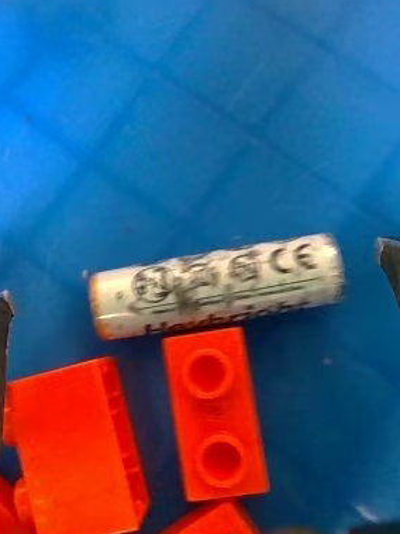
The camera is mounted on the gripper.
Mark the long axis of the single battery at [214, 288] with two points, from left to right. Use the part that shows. [91, 309] and [343, 265]
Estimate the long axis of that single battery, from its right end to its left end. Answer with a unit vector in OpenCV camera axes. [-0.98, 0.17, -0.03]
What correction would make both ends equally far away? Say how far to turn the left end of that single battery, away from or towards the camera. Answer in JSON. {"turn": "away", "degrees": 3}
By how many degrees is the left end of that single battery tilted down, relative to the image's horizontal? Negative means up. 10
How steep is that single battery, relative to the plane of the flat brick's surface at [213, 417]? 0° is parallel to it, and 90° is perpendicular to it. 3°
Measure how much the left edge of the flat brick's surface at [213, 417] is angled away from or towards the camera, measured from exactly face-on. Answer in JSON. {"direction": "towards", "degrees": 5}
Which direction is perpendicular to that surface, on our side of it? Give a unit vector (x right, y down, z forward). [0.06, -0.12, -0.99]
